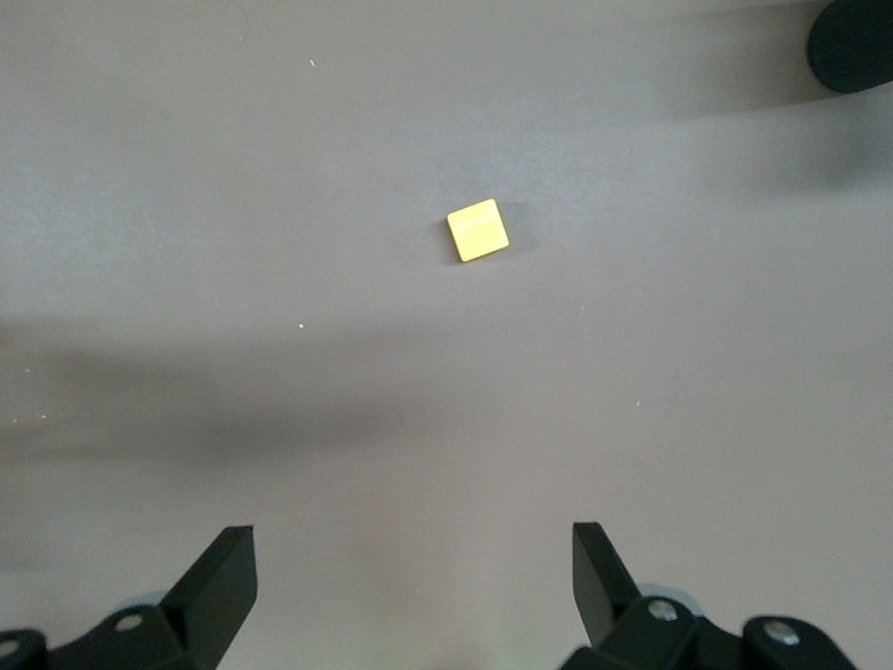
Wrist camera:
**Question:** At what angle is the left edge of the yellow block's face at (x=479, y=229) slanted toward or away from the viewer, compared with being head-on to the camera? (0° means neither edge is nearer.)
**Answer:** toward by 4 degrees

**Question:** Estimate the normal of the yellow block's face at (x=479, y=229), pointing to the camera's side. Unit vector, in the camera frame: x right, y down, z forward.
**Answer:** (0.01, 0.17, -0.99)

